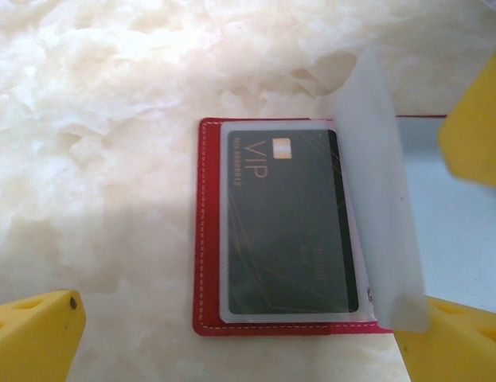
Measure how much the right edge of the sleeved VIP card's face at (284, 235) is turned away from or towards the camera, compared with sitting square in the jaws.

2 degrees towards the camera

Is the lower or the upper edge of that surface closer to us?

the lower edge

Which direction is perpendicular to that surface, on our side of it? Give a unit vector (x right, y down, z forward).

(0.00, -0.35, -0.94)

